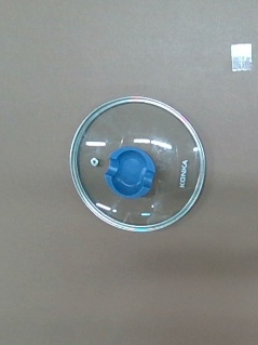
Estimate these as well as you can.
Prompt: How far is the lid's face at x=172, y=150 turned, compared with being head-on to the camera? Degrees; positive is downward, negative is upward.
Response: 5

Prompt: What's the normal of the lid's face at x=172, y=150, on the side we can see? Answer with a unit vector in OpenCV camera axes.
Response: (-0.22, 0.13, -0.97)

